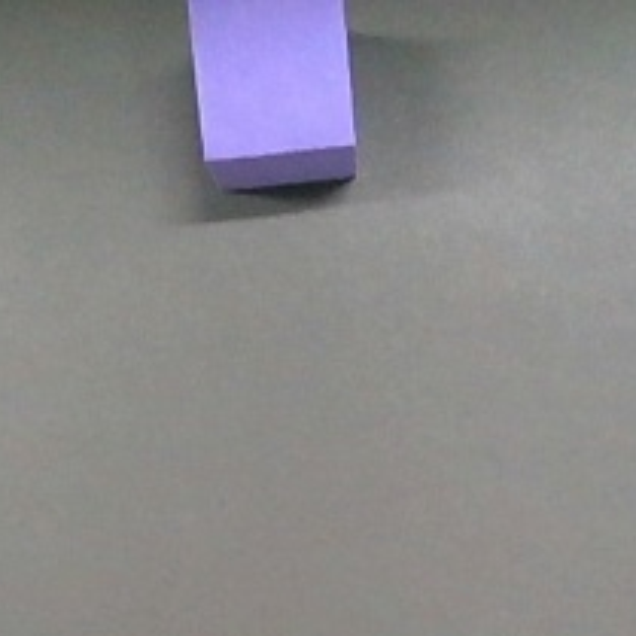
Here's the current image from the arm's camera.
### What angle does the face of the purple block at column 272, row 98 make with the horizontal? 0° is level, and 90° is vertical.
6°

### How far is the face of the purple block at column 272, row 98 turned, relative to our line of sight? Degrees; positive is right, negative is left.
-9

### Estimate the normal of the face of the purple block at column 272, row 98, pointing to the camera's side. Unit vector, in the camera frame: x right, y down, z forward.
[-0.12, -0.03, -0.99]

